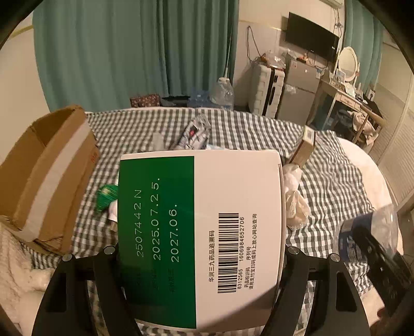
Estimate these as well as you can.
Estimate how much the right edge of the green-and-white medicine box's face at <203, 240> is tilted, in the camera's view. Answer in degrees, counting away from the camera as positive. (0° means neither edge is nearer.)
-2
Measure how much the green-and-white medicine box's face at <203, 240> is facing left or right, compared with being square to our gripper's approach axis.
4 deg left
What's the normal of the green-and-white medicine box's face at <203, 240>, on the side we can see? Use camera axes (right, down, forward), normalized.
x=-0.01, y=-0.21, z=-0.98
